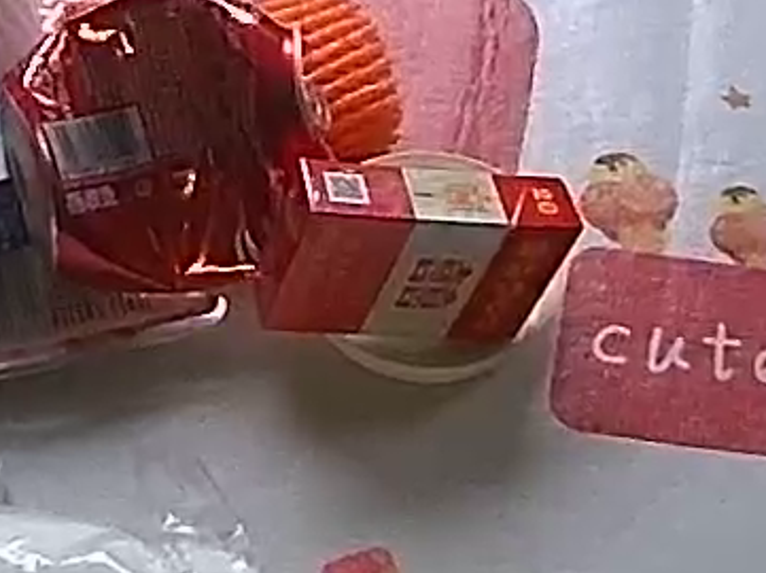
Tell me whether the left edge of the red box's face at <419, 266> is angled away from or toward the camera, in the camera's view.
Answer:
Toward the camera
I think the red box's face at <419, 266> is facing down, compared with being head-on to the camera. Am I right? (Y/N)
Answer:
Y
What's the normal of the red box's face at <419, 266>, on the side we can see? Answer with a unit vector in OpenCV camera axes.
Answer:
(0.19, 0.75, -0.63)
